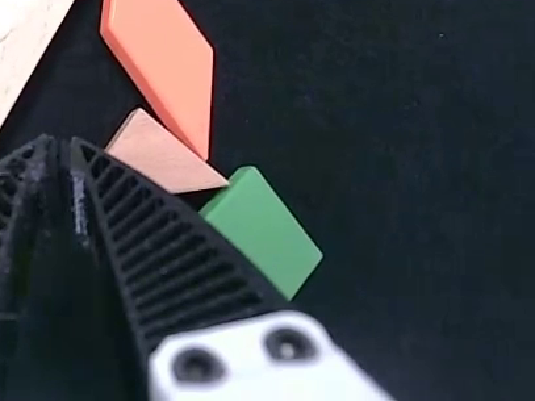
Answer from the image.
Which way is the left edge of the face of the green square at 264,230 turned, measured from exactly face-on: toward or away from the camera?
toward the camera

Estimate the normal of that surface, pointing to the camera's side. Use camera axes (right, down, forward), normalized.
(0.57, -0.07, -0.82)

